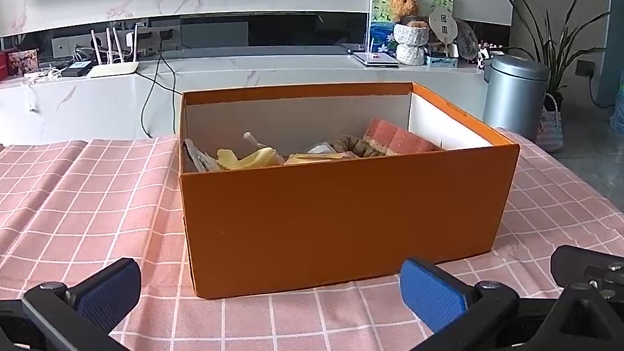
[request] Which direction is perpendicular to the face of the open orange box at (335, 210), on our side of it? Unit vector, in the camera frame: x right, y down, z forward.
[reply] [0.26, 0.46, -0.85]
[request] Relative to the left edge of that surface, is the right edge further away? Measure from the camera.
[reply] Yep
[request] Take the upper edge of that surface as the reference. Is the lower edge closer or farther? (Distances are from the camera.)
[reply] Farther
